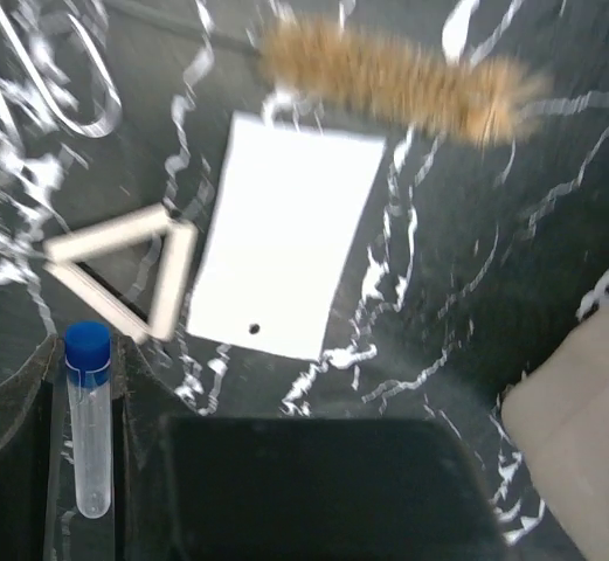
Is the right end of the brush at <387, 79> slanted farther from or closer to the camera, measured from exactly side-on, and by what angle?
farther by 2 deg
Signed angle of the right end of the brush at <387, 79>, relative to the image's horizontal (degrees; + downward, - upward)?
17
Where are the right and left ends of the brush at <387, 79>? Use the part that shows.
<535, 124> and <260, 41>
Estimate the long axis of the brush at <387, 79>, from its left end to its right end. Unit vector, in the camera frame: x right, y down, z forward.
(0.91, 0.41, 0.06)
